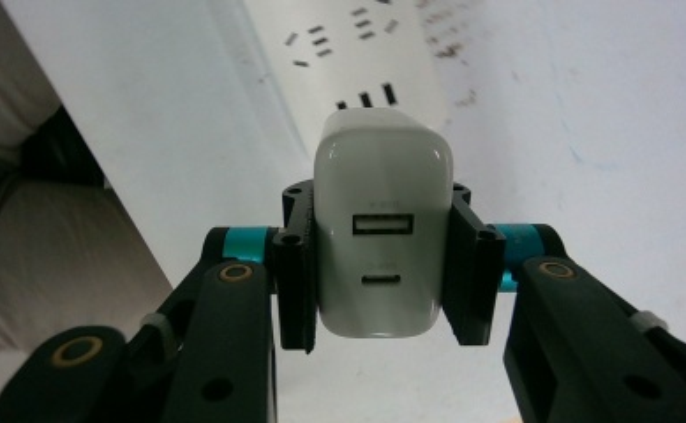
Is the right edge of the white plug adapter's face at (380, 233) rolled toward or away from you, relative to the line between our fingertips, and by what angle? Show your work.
Normal (right, down, forward): x=0.01, y=0.28, z=-0.96
Line between the fingertips: x=1.00, y=0.01, z=0.03
Result: 1° toward me.
